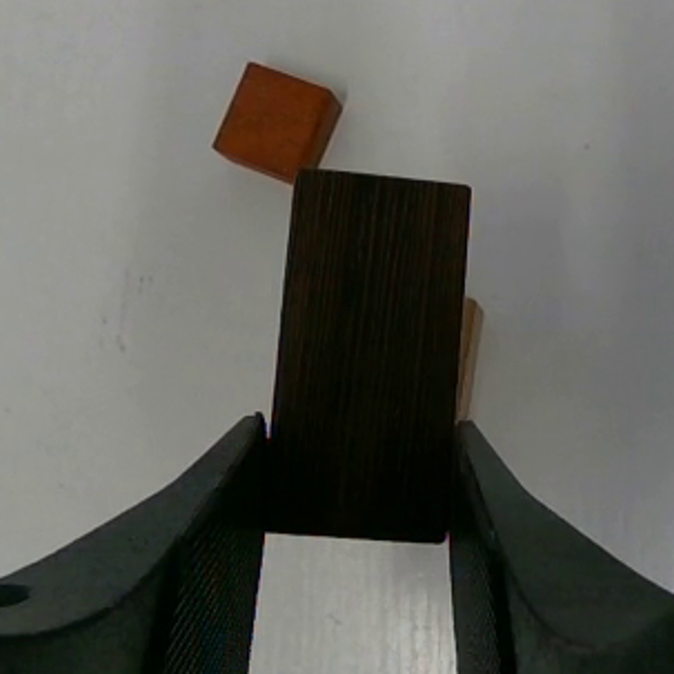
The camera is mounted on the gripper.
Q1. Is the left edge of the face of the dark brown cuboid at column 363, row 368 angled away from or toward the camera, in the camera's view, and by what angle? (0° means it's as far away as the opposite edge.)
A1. away by 1°

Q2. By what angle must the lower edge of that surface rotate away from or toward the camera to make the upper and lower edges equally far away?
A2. turn it away from the camera by 4°

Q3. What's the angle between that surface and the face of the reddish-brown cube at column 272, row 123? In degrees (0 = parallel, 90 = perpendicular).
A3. 10°

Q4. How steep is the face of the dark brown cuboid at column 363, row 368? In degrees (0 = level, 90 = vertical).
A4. 12°

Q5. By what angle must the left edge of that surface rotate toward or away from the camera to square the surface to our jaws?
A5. turn it away from the camera by 2°

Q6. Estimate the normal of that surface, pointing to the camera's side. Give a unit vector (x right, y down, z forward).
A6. [-0.04, -0.11, -0.99]

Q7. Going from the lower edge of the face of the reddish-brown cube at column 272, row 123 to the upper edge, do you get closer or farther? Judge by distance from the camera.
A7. farther

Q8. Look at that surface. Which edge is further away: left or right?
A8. left

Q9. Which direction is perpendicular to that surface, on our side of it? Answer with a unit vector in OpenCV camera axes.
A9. [-0.22, -0.10, -0.97]

